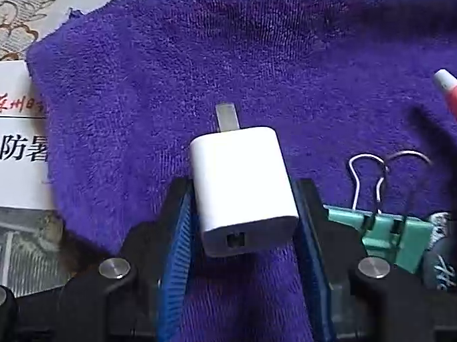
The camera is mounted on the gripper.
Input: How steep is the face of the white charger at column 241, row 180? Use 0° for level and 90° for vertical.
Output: 2 degrees.
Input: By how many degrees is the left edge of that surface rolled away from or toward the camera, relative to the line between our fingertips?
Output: Toward by 1 degree.
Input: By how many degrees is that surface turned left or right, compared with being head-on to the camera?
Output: Right by 2 degrees.
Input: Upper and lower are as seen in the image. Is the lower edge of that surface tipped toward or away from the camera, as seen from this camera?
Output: Toward.
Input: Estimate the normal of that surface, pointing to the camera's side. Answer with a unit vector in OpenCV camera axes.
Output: [0.00, -0.40, -0.92]
